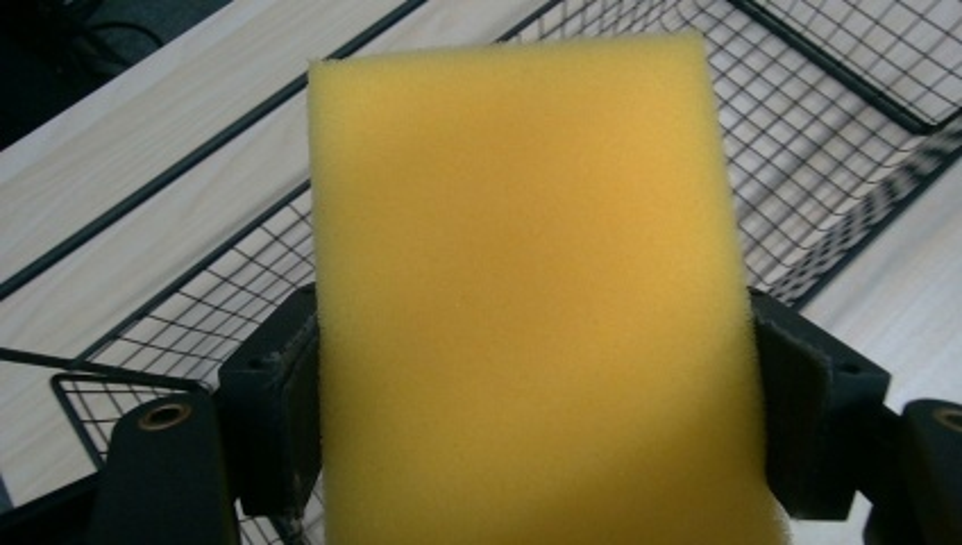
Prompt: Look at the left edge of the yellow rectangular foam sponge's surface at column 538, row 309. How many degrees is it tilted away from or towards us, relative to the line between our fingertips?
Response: towards by 1 degree

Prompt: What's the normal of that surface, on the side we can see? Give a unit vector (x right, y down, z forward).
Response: (0.02, -0.10, -0.99)

